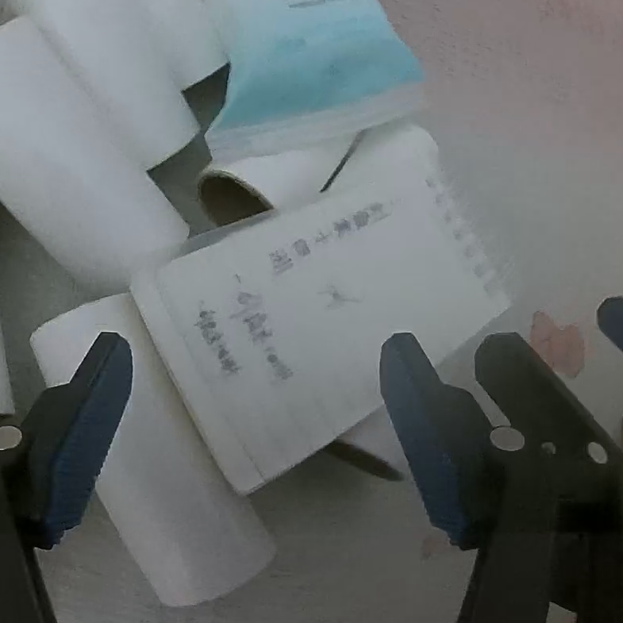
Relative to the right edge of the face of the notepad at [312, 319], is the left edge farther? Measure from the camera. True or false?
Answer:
False.
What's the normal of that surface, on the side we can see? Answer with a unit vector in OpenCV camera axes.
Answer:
[0.42, -0.22, -0.88]
